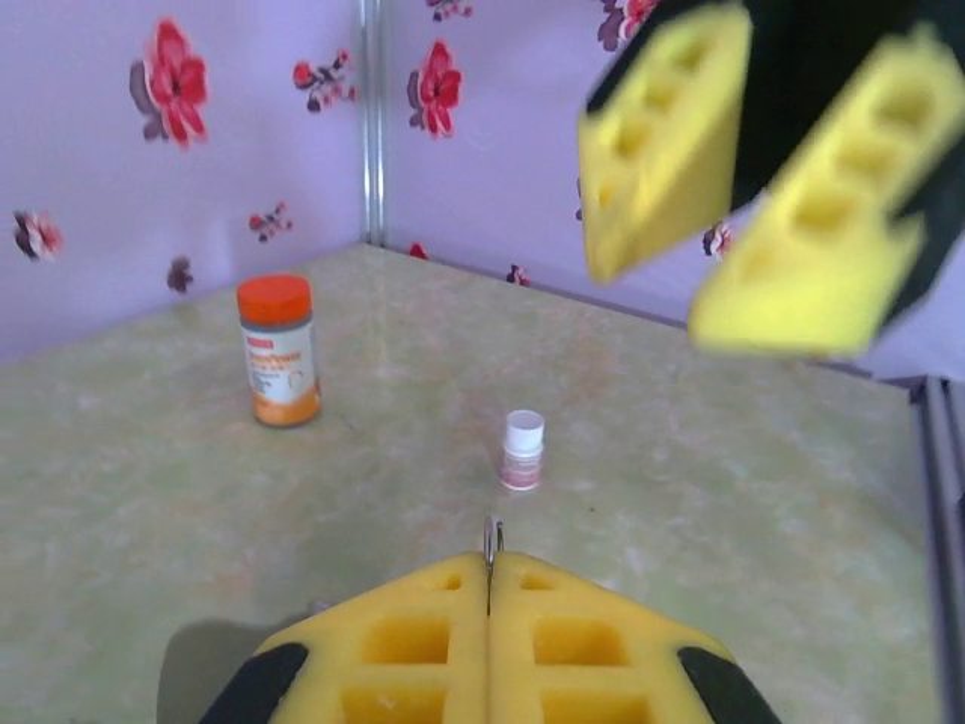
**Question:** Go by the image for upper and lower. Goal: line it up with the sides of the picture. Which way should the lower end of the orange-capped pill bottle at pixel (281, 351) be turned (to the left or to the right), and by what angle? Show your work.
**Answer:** Ends: lower (290, 425); upper (272, 276)
Result: turn it to the left by 7 degrees

